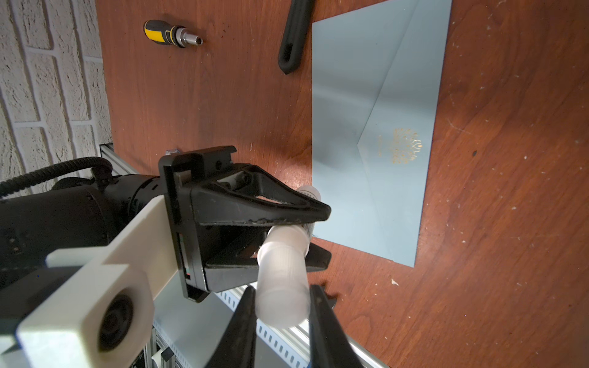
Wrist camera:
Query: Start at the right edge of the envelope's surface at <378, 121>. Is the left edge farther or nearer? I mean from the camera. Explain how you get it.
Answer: Normal (right, down, forward): (-0.52, 0.24, -0.82)
Result: farther
